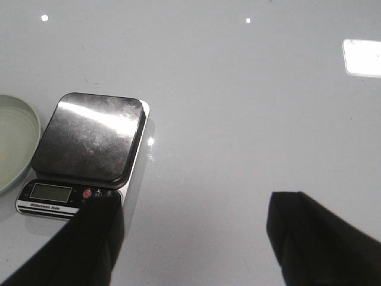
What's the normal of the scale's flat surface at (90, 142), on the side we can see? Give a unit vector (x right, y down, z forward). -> [-0.03, -0.49, -0.87]
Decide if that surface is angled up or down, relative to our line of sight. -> up
